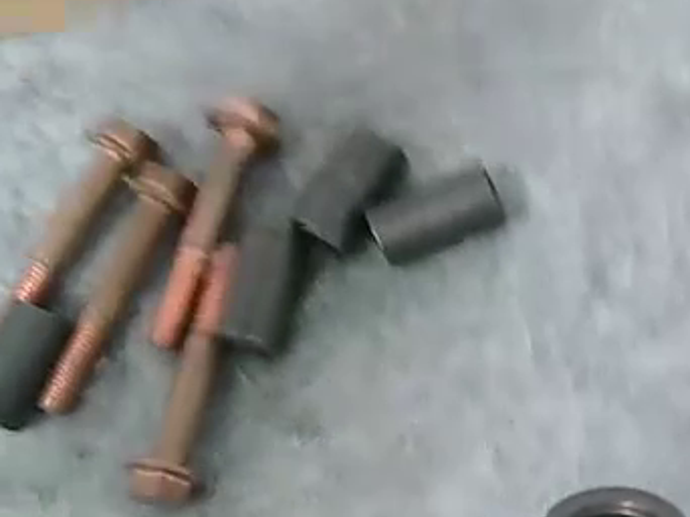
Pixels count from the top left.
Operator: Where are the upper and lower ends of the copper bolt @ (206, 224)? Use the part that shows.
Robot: (251, 101) and (161, 347)
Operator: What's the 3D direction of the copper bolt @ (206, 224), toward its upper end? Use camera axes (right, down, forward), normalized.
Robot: x=0.33, y=-0.92, z=0.20
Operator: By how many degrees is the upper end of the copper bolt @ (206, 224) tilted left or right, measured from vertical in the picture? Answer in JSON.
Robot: {"direction": "right", "degrees": 20}
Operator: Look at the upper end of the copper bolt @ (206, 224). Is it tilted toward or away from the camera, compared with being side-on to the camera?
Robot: Away
